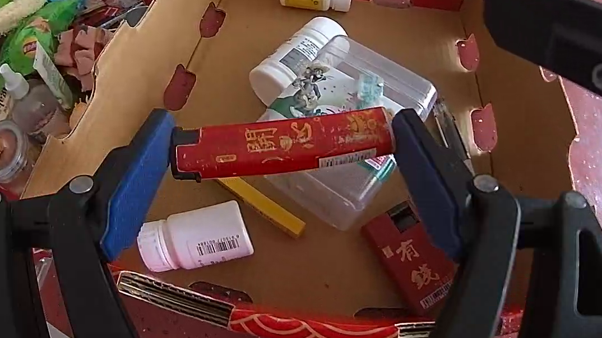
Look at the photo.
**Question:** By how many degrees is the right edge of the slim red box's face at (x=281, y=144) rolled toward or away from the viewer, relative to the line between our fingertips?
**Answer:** 1 deg toward the viewer.

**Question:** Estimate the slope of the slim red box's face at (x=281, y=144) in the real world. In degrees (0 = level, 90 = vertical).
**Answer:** 8 deg.

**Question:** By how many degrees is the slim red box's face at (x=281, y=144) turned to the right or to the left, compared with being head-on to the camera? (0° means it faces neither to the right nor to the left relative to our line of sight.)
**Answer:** 0 deg.

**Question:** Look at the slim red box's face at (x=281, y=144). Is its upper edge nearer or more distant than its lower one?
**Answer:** More distant.

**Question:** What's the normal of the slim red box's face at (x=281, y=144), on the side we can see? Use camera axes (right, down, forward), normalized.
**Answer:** [0.04, -0.27, -0.96]

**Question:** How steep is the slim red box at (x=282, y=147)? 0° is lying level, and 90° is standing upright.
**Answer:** 1 deg.

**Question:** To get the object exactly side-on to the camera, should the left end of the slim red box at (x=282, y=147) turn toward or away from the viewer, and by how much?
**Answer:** Turn it 2 deg away from the viewer.

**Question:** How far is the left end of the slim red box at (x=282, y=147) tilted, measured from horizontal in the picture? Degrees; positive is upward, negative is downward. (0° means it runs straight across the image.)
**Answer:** -7

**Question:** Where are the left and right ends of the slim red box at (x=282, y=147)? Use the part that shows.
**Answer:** (x=169, y=156) and (x=395, y=129)

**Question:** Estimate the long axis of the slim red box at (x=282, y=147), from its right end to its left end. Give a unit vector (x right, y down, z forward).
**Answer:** [-0.99, 0.13, -0.08]

